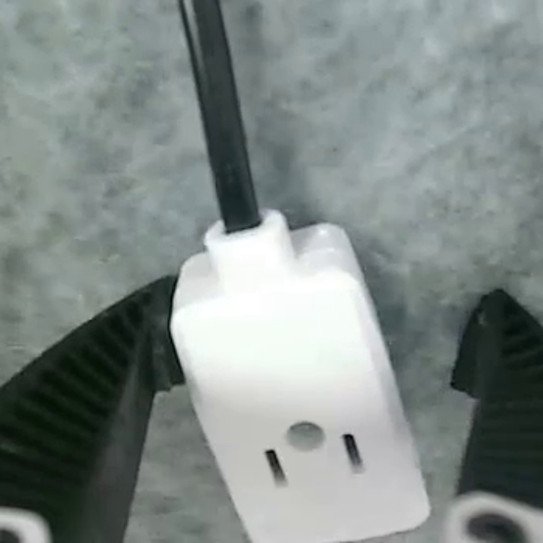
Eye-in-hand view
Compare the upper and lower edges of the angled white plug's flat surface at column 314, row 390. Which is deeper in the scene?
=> The lower edge.
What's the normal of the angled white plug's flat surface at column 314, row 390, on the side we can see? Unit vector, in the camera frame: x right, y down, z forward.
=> [0.00, 0.53, -0.85]
